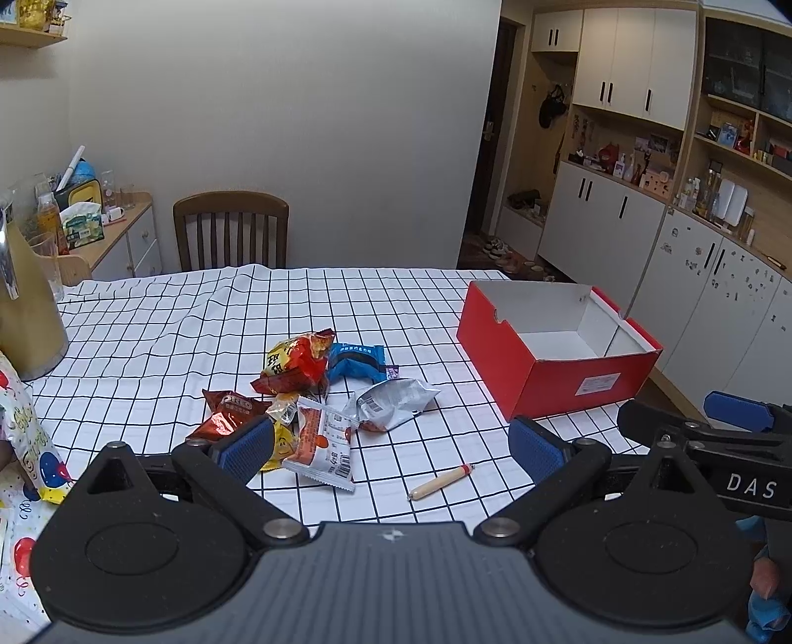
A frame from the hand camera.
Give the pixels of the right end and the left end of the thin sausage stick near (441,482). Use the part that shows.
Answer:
(474,465) and (407,498)
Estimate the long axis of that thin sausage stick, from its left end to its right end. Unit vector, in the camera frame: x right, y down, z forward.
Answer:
(0.86, -0.20, 0.48)
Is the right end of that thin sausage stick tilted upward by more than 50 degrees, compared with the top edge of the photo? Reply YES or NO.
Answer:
NO
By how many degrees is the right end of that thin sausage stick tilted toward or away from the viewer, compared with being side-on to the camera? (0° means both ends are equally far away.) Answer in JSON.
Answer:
{"direction": "away", "degrees": 27}
